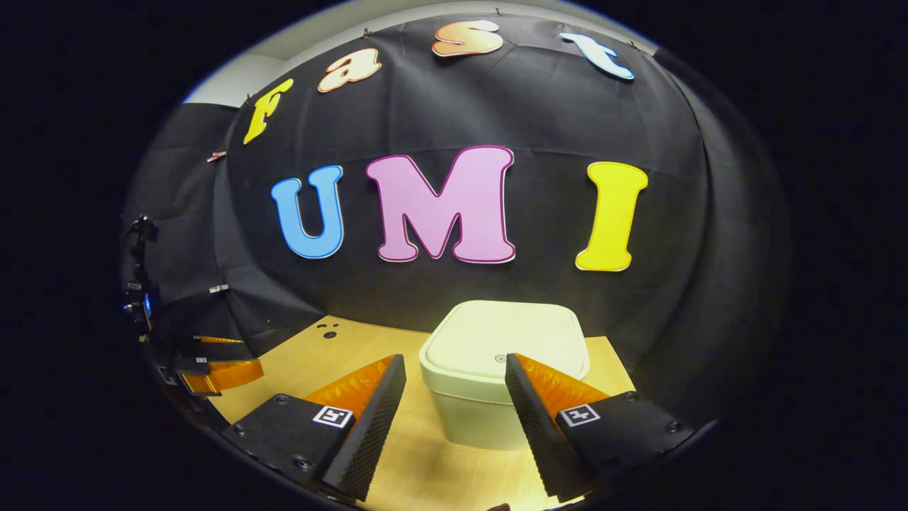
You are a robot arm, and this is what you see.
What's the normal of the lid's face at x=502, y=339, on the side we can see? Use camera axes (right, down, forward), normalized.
(-0.06, -0.97, -0.24)

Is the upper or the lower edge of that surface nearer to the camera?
the lower edge

